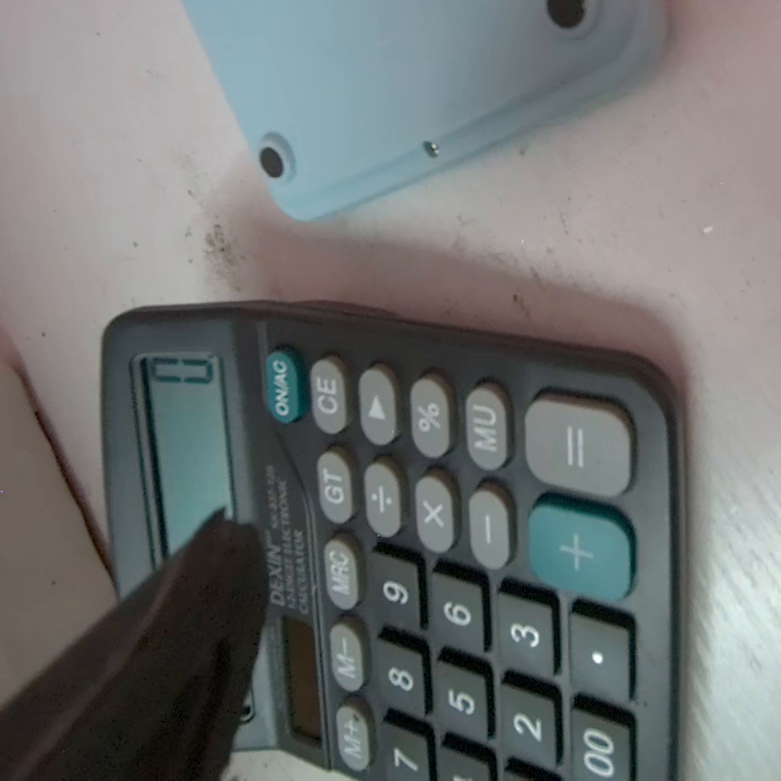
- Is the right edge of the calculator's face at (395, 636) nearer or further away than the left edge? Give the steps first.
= Normal (right, down, forward): (-0.58, 0.37, -0.72)
Result: nearer
